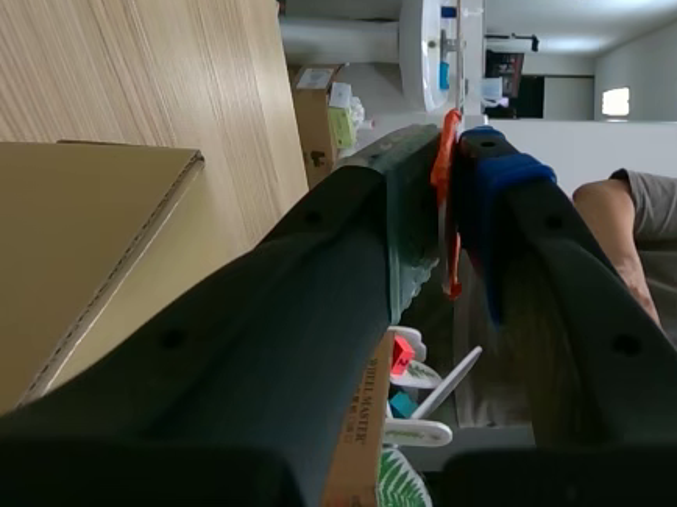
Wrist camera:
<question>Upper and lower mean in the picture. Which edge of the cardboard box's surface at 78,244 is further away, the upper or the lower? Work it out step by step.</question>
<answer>Normal (right, down, forward): (-0.11, -0.69, -0.72)
Result: the upper edge</answer>
